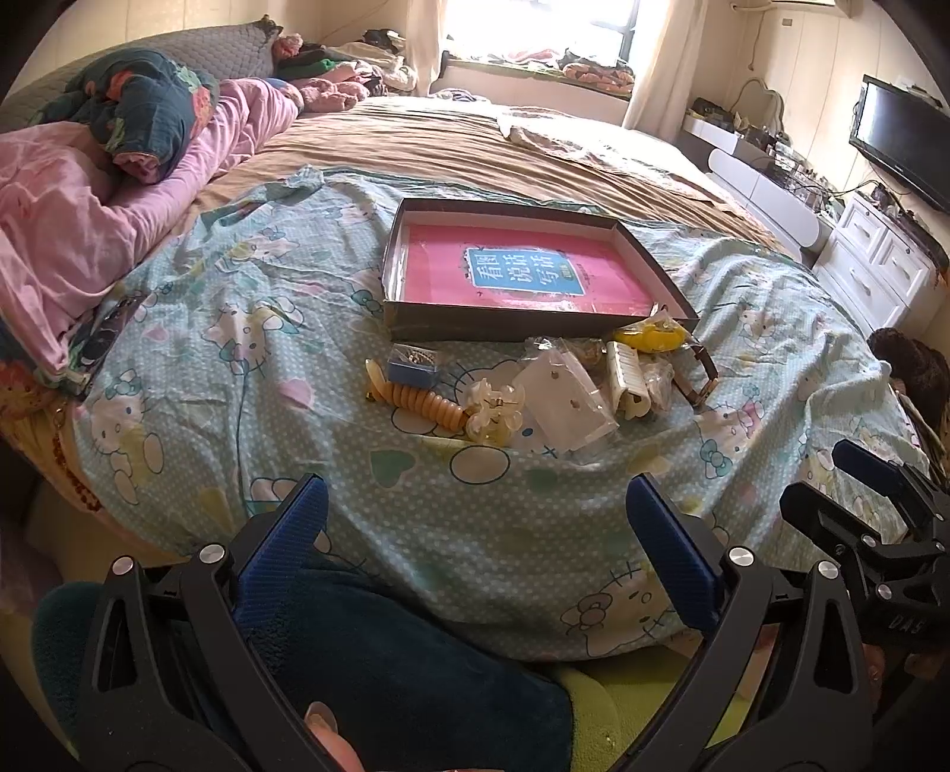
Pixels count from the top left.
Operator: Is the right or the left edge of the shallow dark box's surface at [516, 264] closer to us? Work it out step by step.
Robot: Normal (right, down, forward): x=0.11, y=-0.63, z=-0.77
Result: left
